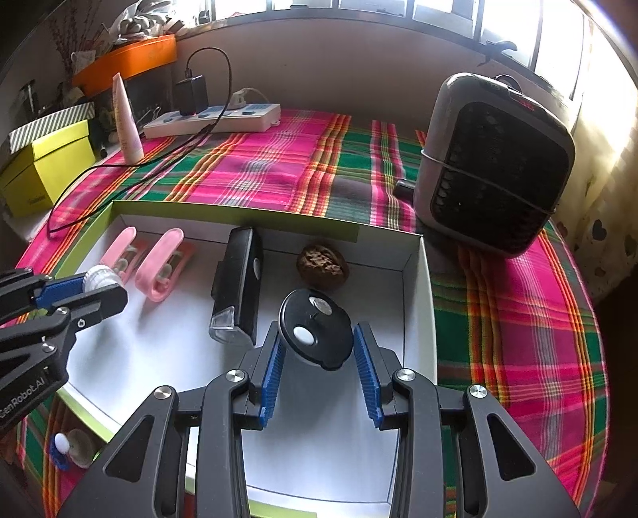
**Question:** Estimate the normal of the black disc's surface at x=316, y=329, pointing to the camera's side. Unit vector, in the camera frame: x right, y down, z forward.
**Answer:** [0.43, -0.65, -0.63]

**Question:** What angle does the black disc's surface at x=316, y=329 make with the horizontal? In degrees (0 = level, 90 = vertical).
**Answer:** 23°.

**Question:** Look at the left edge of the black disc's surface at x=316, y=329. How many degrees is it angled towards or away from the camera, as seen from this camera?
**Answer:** Towards the camera by 28°.

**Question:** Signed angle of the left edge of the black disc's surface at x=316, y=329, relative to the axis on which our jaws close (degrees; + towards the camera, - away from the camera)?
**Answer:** 25

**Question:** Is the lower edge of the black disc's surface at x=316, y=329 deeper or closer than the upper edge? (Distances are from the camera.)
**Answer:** Closer.

